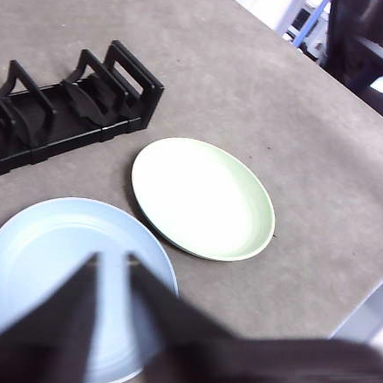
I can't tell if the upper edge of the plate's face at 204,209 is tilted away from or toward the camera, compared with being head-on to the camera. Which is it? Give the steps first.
Normal (right, down, forward): (0.41, -0.61, -0.68)
Result: Away from the camera.
